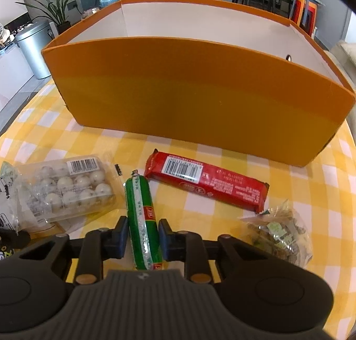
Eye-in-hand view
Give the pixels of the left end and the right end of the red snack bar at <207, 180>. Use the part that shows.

<146, 161> and <266, 200>

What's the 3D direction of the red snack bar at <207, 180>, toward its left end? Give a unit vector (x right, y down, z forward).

x=-0.95, y=-0.29, z=0.11

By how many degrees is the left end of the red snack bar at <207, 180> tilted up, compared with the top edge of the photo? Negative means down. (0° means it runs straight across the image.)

18

